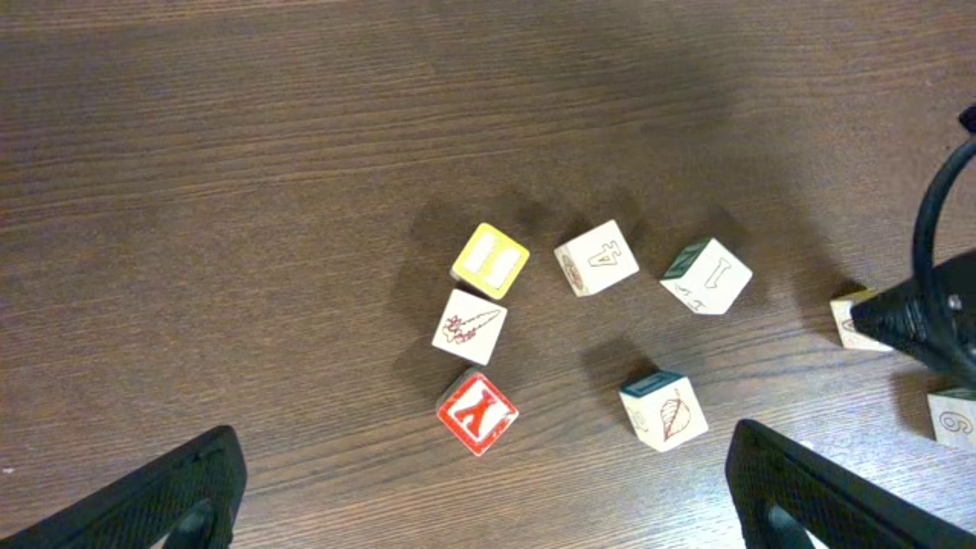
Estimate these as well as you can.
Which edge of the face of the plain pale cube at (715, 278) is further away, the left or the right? The right edge.
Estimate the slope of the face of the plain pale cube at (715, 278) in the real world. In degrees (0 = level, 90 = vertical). 2 degrees.
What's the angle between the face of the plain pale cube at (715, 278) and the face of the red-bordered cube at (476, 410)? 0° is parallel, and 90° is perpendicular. 2 degrees.
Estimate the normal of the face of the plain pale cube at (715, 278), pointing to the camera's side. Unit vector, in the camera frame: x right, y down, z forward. [0.10, -0.07, -0.99]
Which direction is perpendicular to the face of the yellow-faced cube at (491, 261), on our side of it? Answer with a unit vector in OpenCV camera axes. [0.11, -0.07, -0.99]
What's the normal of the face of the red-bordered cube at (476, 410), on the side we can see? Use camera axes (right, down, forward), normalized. [0.09, -0.09, -0.99]
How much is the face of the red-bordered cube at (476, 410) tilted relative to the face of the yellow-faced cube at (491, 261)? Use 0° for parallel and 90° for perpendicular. 2 degrees.
